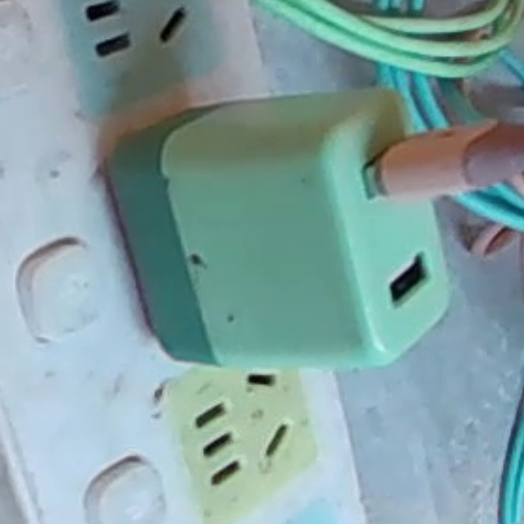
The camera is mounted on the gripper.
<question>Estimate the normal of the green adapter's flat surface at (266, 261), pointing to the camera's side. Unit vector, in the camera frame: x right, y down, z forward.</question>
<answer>[-0.47, 0.42, -0.78]</answer>
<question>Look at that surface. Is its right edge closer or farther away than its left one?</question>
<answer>closer</answer>
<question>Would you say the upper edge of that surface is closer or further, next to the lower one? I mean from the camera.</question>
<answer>closer</answer>
